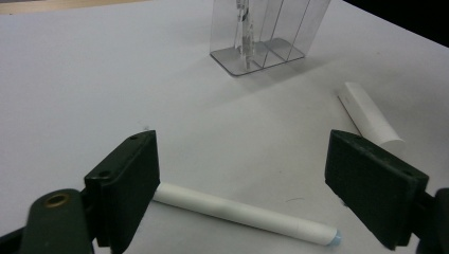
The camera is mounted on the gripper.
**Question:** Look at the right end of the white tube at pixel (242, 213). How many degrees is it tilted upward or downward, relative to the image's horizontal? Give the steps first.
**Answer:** Ends: right (340, 239); left (156, 190)
Result: 15 deg down

